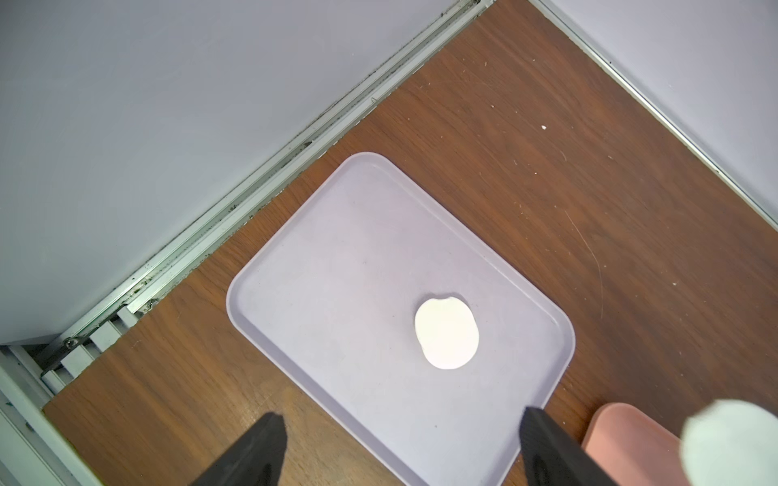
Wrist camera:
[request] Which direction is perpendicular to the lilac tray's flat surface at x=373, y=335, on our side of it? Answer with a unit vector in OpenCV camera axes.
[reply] [0.12, -0.27, -0.96]
